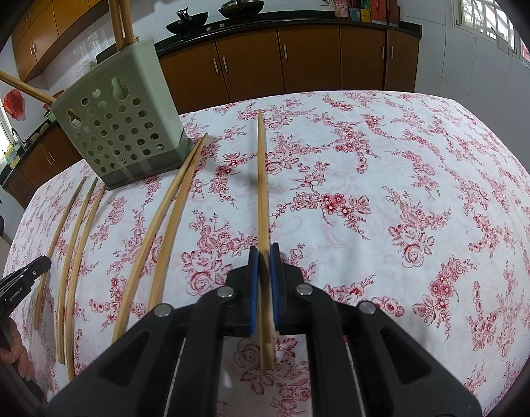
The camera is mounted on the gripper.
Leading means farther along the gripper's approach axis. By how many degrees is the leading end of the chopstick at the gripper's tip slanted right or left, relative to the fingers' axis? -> 2° left.
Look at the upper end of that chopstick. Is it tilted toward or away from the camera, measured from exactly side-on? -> Away from the camera.
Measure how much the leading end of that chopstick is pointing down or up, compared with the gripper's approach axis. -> 35° up.
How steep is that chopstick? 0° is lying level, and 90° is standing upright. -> 0°.
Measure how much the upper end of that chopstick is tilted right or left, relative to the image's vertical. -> 1° left.
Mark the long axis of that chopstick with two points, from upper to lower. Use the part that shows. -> (260, 109) and (267, 369)
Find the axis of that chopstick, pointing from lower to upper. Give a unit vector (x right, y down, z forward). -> x=-0.03, y=-0.78, z=0.62
